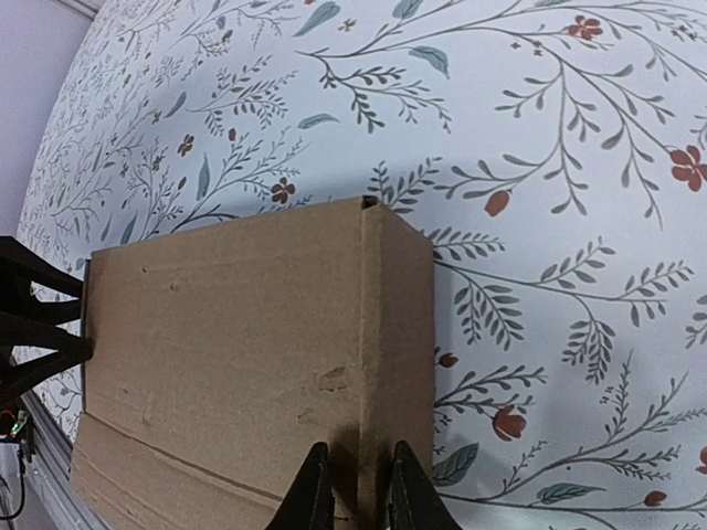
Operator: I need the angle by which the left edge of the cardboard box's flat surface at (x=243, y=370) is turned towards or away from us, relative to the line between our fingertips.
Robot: away from us by 27°
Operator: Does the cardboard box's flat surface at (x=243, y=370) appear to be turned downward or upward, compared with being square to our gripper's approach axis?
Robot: upward
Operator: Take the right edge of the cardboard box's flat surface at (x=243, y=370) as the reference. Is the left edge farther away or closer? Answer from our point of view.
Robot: farther away
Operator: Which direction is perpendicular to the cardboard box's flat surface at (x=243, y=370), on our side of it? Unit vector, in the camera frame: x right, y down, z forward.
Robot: [-0.46, -0.17, -0.87]
